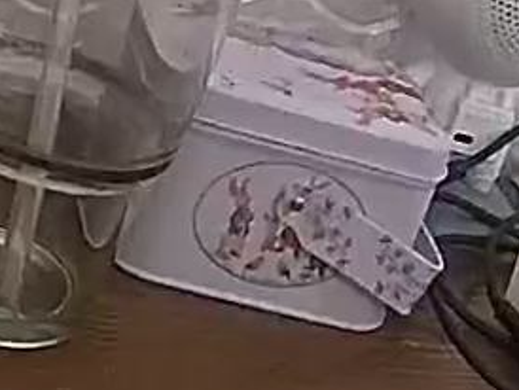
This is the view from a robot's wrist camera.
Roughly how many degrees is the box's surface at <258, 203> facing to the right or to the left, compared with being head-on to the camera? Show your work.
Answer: Normal (right, down, forward): [0.22, 0.42, -0.88]
Result: 14° to the right
